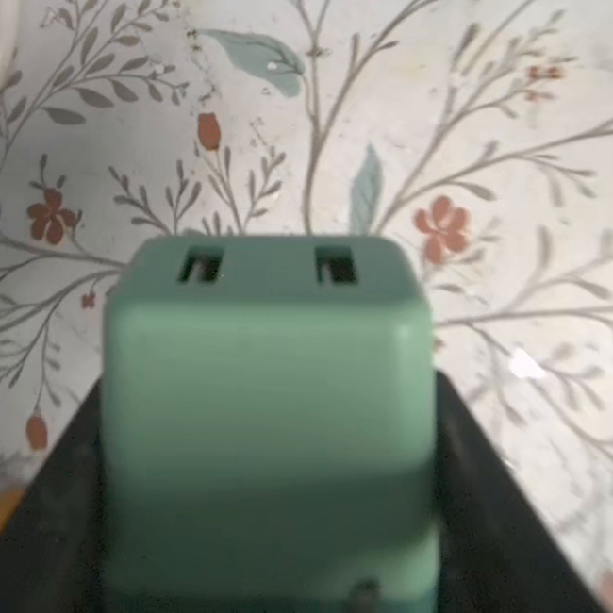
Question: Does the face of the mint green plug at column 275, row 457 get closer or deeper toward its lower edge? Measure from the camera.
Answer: deeper

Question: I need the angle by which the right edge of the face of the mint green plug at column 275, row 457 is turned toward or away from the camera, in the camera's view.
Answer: away by 2°

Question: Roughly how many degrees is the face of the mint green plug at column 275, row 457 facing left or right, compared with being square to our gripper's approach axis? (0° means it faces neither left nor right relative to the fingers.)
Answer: right by 1°

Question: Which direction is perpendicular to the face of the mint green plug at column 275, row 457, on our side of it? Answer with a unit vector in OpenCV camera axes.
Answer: [0.07, 0.39, -0.92]

